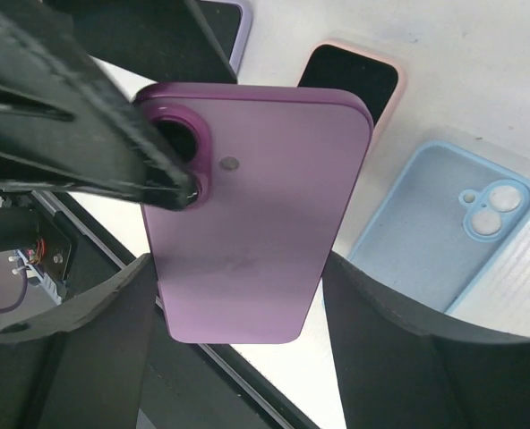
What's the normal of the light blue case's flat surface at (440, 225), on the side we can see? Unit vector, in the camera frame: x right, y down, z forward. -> x=-0.49, y=0.09, z=-0.87
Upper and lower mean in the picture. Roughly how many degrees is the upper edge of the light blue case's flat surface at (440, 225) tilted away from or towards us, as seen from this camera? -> 7° towards
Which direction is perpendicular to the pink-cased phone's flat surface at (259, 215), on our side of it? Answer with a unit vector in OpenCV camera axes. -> x=0.04, y=0.69, z=-0.72
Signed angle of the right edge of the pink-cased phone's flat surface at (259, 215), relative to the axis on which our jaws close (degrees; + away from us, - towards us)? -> 0
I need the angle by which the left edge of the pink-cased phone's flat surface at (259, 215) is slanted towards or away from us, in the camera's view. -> 2° towards
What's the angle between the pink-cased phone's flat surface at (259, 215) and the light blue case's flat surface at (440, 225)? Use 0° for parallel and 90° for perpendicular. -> 48°
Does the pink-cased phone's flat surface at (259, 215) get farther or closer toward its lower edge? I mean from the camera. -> Farther
